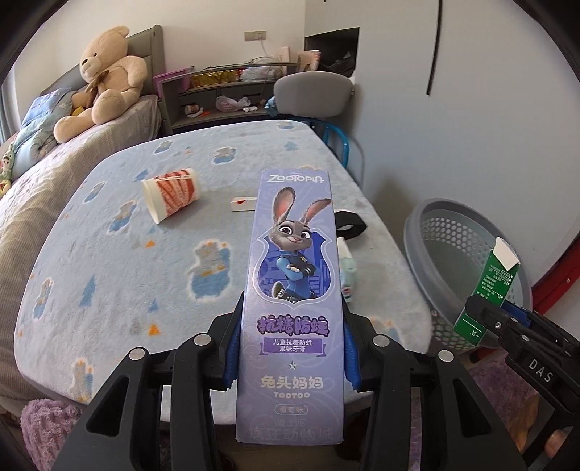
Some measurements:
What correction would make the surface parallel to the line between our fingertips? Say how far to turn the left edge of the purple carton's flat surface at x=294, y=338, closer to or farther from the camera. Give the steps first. Normal (right, down, forward): [-0.01, -0.56, -0.83]
Line between the fingertips: [1.00, 0.01, 0.01]
Result: Turn it 1° closer to the camera
